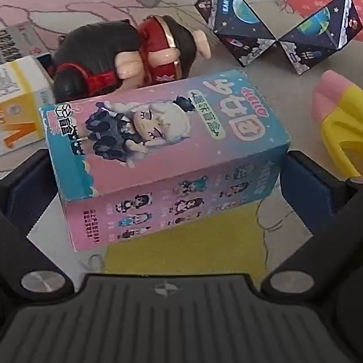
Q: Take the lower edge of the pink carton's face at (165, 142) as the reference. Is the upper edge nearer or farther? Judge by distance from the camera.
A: Farther.
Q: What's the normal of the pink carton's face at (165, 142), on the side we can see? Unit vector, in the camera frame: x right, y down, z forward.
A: (0.13, -0.51, -0.85)
